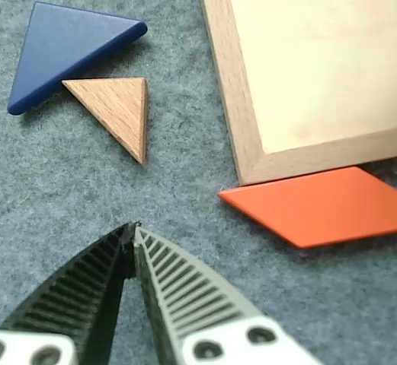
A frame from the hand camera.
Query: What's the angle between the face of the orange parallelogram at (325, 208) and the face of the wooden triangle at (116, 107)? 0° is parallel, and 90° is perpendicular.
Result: 1°
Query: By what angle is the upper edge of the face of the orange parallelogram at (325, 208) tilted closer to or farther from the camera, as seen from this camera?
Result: farther from the camera by 2°
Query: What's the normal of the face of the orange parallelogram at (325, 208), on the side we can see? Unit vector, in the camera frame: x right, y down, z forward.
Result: [-0.02, -0.10, -0.99]
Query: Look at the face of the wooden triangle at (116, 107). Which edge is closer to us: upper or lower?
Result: the lower edge
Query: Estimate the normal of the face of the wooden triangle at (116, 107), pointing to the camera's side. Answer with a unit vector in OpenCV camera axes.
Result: [-0.01, -0.11, -0.99]
